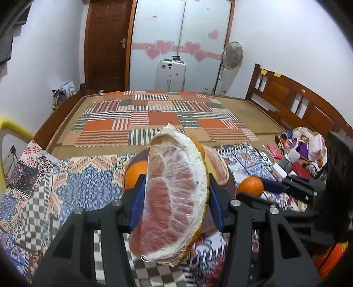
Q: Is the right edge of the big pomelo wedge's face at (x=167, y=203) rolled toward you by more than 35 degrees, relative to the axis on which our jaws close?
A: No
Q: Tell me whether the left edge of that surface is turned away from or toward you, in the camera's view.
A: Away
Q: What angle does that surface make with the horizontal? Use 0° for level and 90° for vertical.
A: 41 degrees
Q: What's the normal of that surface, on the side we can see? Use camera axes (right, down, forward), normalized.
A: x=-0.37, y=-0.34, z=-0.86
